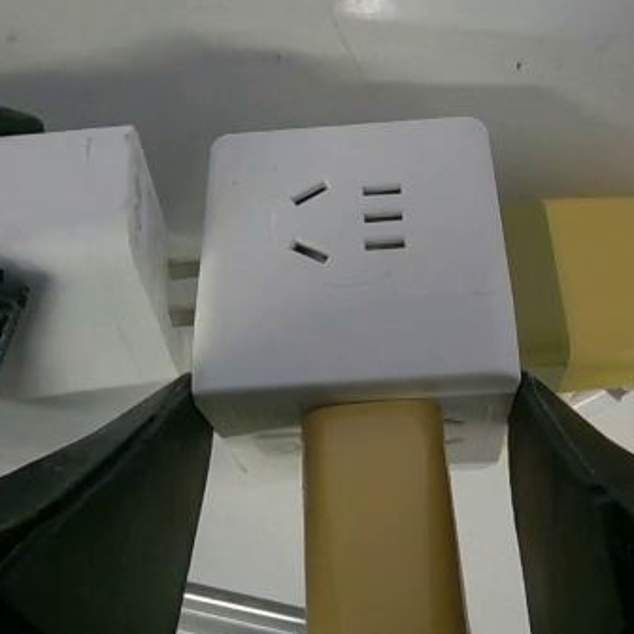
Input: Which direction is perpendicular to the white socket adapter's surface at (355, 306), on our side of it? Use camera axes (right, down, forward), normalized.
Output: [-0.12, -0.48, -0.87]
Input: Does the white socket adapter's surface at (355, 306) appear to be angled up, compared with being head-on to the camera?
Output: Yep.
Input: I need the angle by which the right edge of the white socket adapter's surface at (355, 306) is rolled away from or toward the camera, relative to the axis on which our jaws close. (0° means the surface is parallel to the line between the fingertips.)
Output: 2 degrees toward.
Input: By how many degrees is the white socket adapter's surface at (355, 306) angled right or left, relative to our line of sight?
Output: 5 degrees left.
